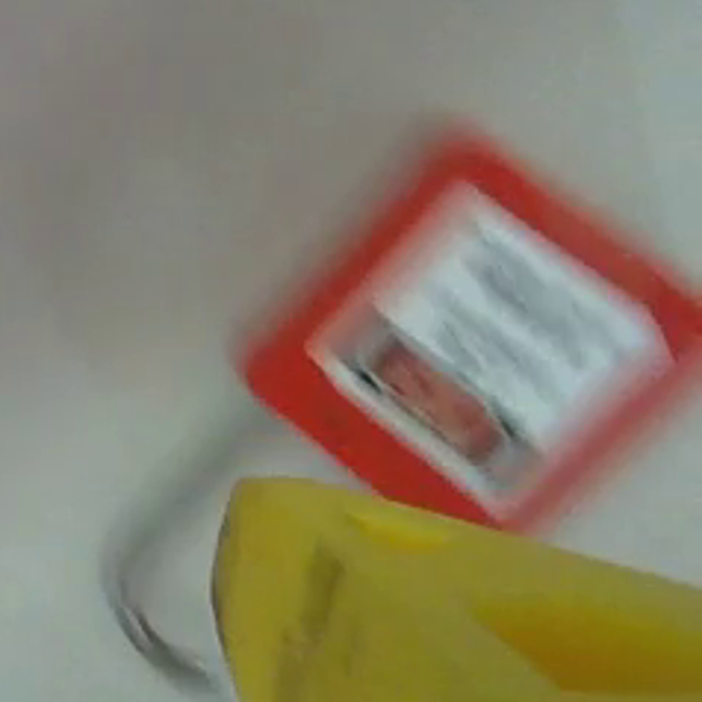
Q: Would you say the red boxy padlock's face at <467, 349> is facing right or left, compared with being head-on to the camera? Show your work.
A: Normal (right, down, forward): [0.12, 0.19, -0.98]
Result: right
